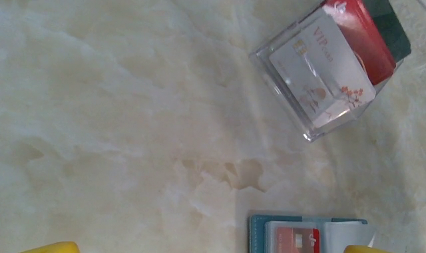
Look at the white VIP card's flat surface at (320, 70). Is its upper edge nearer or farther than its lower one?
nearer
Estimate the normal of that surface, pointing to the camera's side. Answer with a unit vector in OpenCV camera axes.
(-0.23, 0.37, -0.90)
